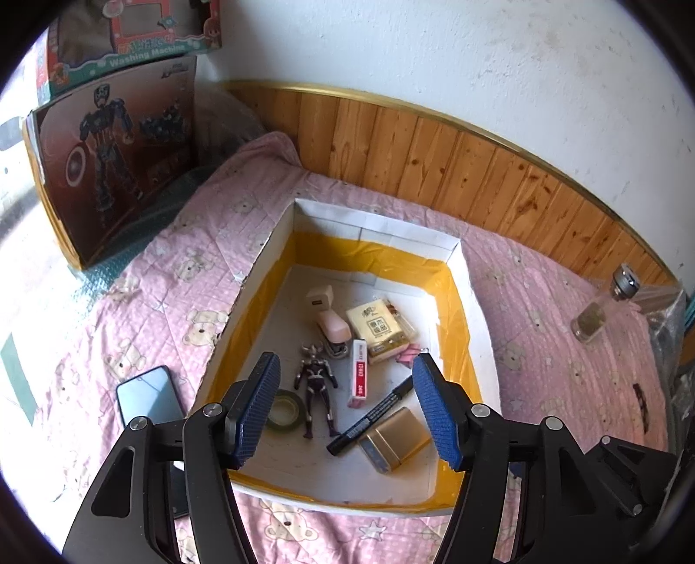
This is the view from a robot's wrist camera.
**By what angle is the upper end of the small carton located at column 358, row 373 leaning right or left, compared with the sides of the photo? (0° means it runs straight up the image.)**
1° right

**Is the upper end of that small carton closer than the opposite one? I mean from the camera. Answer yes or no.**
no

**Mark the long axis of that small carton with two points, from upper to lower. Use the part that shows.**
column 359, row 339 and column 358, row 407

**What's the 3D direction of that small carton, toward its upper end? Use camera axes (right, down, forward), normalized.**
[0.03, -0.75, 0.66]

